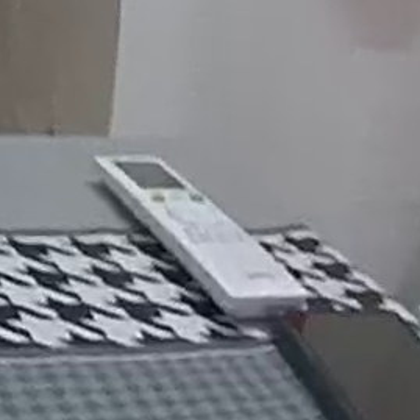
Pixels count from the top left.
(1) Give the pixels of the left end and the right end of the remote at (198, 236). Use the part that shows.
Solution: (102, 151) and (291, 323)
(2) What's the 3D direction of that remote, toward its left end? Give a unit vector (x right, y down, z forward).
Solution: (-0.51, -0.38, 0.77)
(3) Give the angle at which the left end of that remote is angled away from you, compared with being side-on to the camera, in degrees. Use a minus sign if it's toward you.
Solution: 51
